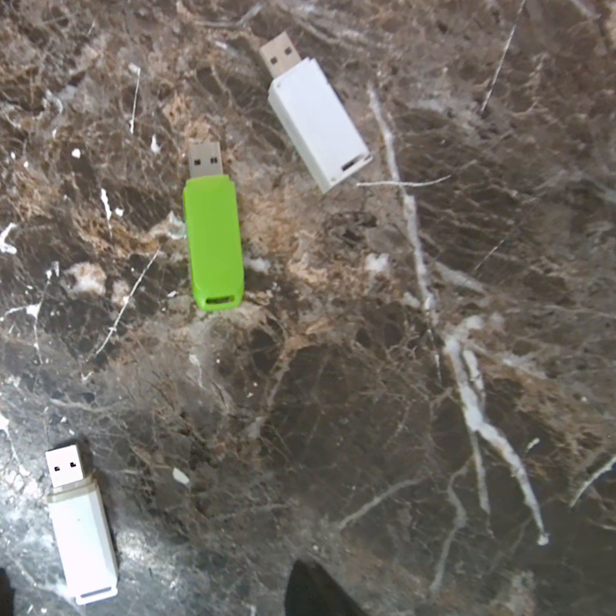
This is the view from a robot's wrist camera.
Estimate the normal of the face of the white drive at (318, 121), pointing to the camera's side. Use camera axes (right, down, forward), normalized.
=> (0.35, -0.11, -0.93)
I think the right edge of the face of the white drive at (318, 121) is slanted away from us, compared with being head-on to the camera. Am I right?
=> yes
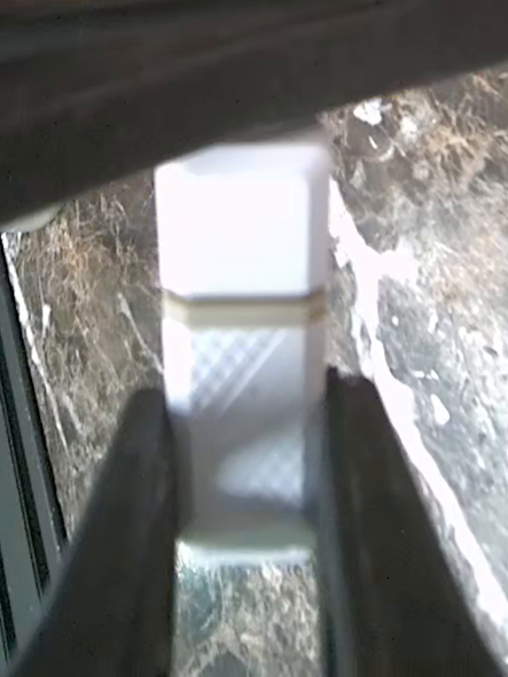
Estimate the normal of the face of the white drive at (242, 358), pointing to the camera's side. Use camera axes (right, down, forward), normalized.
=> (0.01, 0.62, -0.79)
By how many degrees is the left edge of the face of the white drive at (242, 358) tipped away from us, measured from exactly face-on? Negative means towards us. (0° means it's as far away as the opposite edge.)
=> 1
